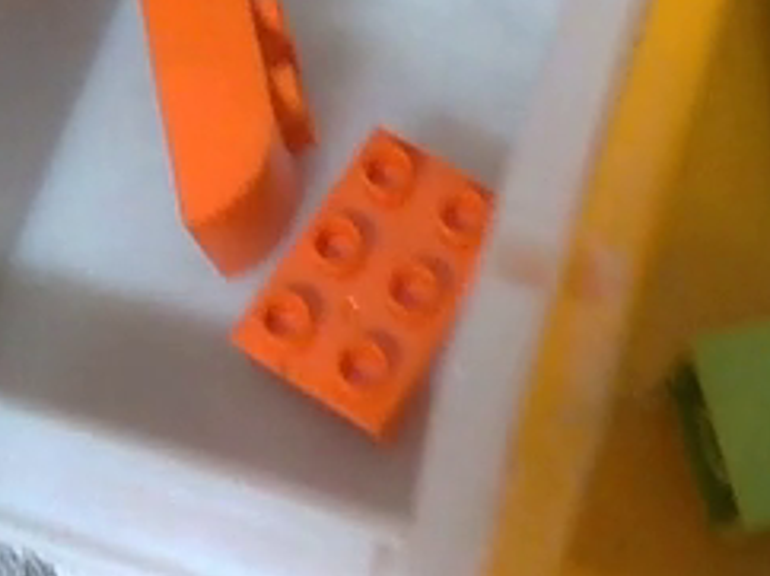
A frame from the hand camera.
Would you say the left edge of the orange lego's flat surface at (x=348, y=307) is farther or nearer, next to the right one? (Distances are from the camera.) Farther.
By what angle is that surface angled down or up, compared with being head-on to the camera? 17° up.
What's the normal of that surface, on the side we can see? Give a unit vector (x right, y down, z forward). (-0.13, -0.30, -0.95)
